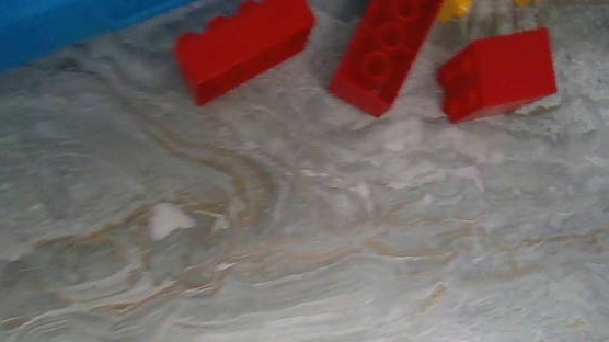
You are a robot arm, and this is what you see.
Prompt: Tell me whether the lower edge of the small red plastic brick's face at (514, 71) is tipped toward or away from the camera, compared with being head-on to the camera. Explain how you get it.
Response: Normal (right, down, forward): [0.19, -0.14, -0.97]
Result: Toward

